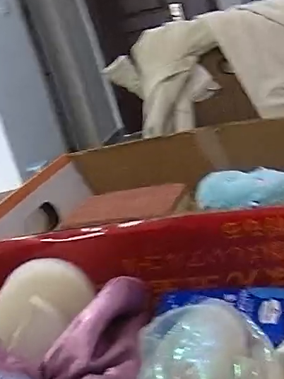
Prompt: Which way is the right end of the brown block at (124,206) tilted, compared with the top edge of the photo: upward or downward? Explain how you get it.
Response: Ends: right (189,195); left (58,219)
Result: Up

